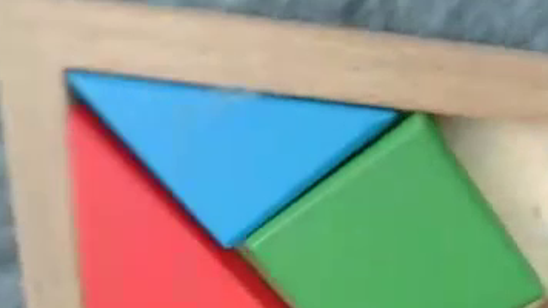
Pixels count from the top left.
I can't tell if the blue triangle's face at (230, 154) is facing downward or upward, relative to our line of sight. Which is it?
downward
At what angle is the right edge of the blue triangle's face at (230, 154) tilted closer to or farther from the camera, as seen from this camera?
closer to the camera by 16 degrees
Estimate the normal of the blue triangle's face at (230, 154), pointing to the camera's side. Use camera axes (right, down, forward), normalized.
(-0.21, 0.21, -0.95)
